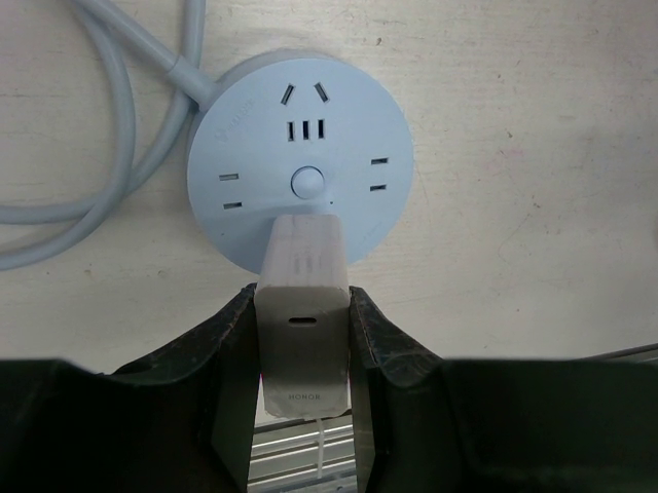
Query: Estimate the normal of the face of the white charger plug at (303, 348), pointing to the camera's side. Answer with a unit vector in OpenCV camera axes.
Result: x=-0.01, y=0.36, z=-0.93
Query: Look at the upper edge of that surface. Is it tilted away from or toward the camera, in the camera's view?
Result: Toward.
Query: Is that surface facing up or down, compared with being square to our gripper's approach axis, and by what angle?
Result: 29 degrees up.
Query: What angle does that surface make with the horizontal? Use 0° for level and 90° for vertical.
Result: 19 degrees.
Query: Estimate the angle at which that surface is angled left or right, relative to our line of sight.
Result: 5 degrees left.
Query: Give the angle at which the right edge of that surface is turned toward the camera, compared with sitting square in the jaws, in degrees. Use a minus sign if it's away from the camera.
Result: 1
